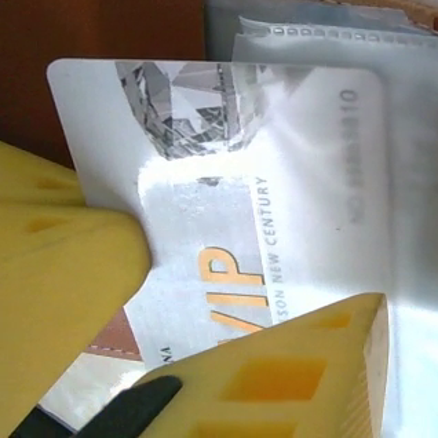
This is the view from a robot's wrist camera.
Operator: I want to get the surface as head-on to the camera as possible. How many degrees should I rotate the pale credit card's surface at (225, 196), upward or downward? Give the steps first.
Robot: Normal (right, down, forward): (-0.41, 0.58, -0.70)
Result: Turn it 37 degrees up.
